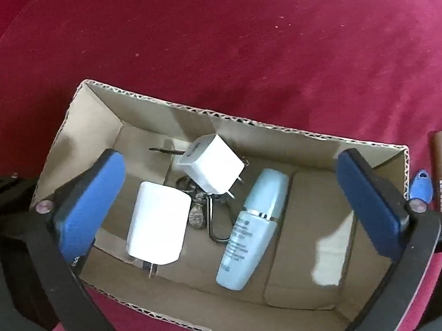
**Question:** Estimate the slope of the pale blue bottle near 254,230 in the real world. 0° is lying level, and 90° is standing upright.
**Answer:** 0°

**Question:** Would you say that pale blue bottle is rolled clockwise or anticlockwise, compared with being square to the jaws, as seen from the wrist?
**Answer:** clockwise

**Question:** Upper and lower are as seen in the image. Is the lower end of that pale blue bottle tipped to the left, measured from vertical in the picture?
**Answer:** yes

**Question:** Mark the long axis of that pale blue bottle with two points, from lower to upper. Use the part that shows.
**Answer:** 226,288 and 278,171

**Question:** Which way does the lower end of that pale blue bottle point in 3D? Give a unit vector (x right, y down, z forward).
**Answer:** [-0.40, 0.90, -0.15]

